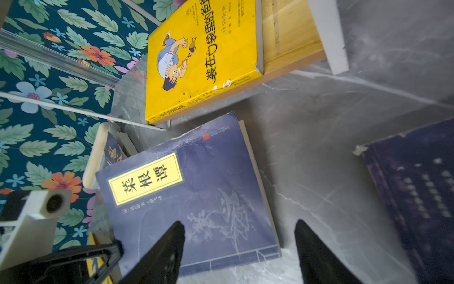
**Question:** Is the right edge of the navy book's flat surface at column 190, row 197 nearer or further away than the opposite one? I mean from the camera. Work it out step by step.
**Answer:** Normal (right, down, forward): (-0.30, 0.00, -0.95)
Result: Nearer.

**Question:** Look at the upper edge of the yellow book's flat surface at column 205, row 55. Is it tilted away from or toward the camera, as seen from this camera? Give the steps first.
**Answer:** Normal (right, down, forward): (-0.65, -0.14, -0.75)
Result: Away.

